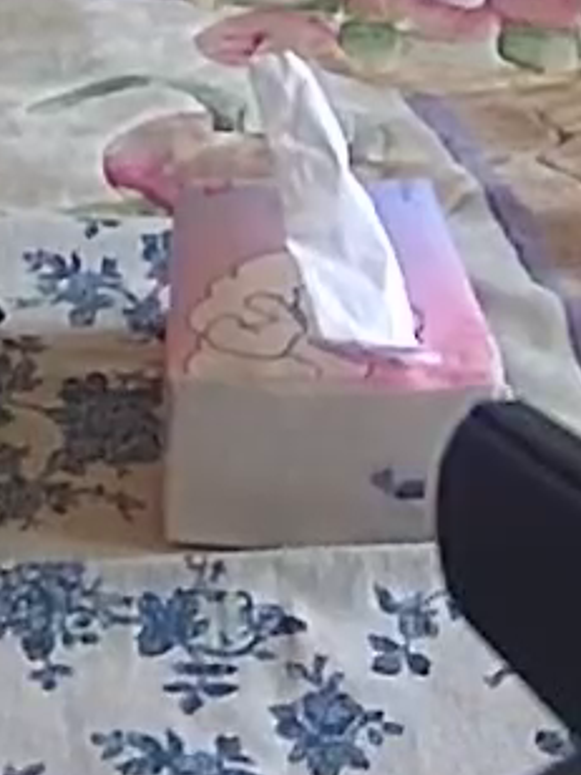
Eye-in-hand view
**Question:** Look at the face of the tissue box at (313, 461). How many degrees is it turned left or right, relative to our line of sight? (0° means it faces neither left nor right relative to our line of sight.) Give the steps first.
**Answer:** Normal (right, down, forward): [0.06, 0.34, -0.94]
Result: 4 degrees right

